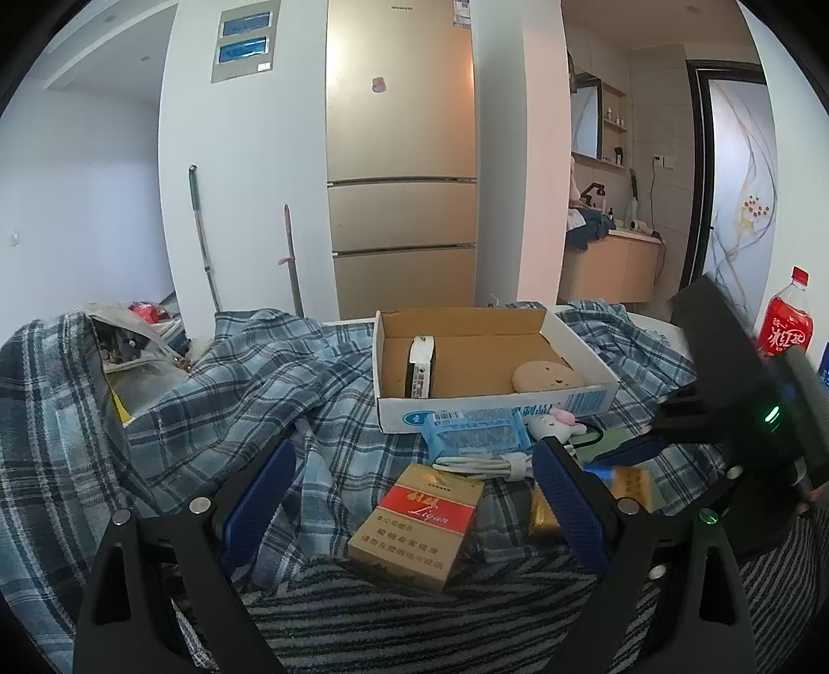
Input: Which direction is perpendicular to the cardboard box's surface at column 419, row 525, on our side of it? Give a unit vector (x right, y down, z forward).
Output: (0.07, -0.96, -0.27)
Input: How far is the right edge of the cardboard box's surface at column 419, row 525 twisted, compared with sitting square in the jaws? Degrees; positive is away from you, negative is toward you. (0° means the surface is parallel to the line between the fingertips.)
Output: 4
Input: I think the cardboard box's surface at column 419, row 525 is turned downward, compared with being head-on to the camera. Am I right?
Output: Nope.
